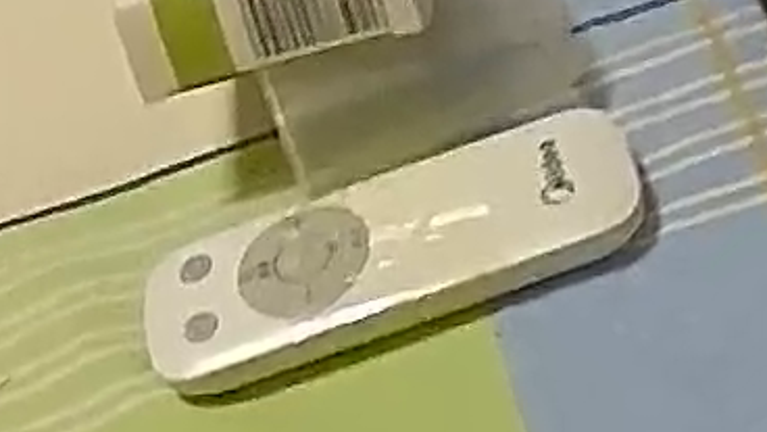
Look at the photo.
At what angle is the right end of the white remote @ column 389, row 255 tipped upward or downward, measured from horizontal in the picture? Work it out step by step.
Ends: right column 637, row 170; left column 143, row 342
Result: 19° up.

